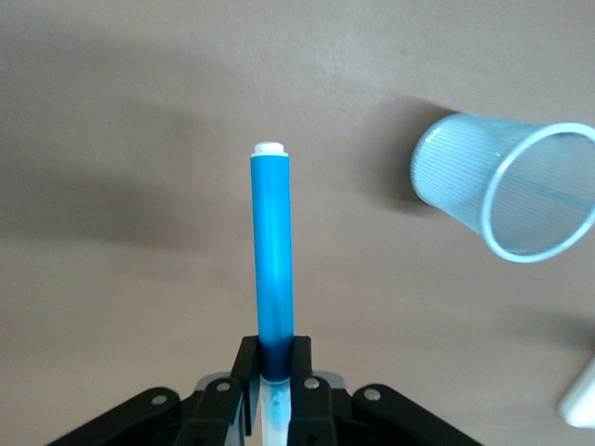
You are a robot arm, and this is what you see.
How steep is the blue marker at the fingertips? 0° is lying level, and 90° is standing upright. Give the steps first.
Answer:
Ends: upper (269, 142); lower (279, 445)
Axis, lower to upper (right, down, forward): (-0.02, -0.99, -0.13)
Up: (0.20, 0.41, -0.89)
Result: 17°.
